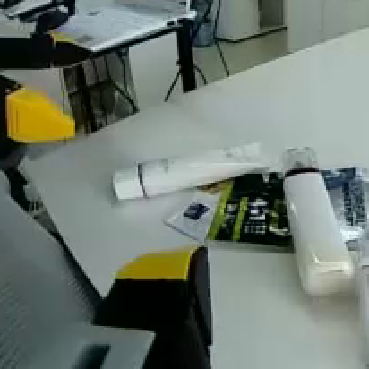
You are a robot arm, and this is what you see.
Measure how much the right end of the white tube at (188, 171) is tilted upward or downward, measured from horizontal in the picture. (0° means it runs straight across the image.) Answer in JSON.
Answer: {"direction": "up", "degrees": 12}
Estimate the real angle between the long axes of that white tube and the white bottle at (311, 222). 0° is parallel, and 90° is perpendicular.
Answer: 71°
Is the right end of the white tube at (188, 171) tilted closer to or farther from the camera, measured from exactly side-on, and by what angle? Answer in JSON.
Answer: {"direction": "farther", "degrees": 4}
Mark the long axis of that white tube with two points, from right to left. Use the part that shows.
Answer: (265, 154) and (113, 187)
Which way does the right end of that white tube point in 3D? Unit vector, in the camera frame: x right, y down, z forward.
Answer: [0.97, -0.23, 0.04]
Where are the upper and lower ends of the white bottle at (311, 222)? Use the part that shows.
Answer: (295, 148) and (330, 294)
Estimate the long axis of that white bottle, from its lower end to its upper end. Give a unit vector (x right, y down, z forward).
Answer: [0.15, -0.61, 0.77]
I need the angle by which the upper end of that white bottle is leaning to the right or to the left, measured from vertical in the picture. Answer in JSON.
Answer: {"direction": "left", "degrees": 13}
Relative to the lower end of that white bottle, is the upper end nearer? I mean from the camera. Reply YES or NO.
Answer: NO
